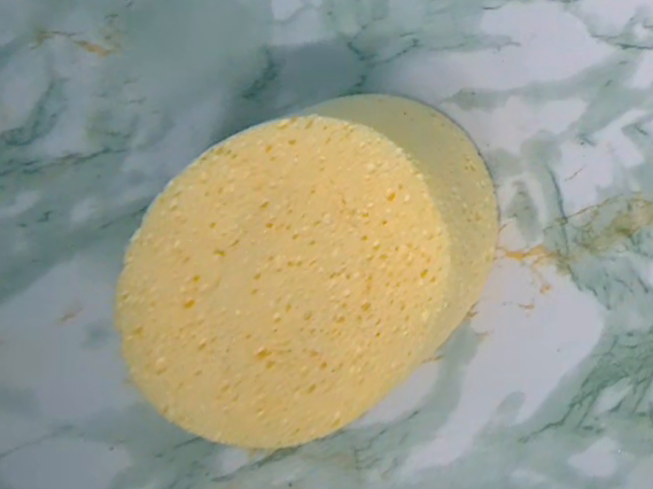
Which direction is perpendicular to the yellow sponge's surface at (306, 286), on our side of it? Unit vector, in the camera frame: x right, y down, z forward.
(-0.48, 0.27, -0.83)
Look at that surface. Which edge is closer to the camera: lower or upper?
the upper edge
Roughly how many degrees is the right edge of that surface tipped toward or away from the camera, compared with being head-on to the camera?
31 deg toward the camera
